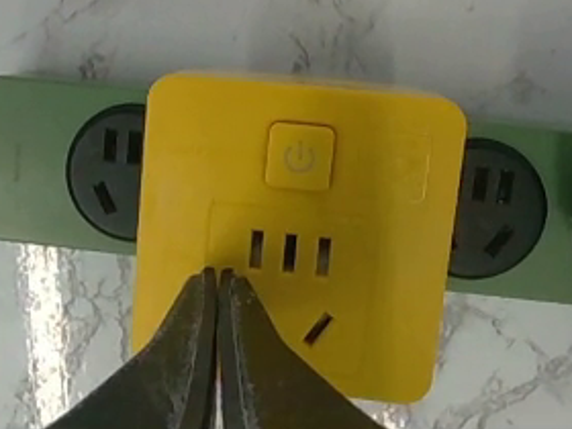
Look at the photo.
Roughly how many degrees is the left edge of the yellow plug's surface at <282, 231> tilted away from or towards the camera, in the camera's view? 1 degree away from the camera
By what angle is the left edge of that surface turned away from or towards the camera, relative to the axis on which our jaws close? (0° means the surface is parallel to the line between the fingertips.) 5 degrees away from the camera
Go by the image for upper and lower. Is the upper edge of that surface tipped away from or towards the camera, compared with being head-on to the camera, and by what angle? 7 degrees towards the camera
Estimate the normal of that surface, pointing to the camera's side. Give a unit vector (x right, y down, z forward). [-0.01, 0.11, -0.99]
